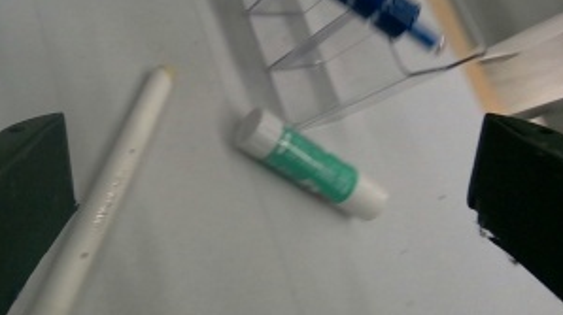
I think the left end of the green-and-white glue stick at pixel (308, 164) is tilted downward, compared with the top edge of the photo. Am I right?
no

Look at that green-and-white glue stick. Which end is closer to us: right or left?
the left end

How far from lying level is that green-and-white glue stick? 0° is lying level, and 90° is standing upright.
1°

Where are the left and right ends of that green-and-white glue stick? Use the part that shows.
(240, 123) and (381, 208)

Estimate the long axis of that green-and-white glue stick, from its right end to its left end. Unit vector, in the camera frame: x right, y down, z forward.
x=-0.77, y=-0.46, z=-0.45

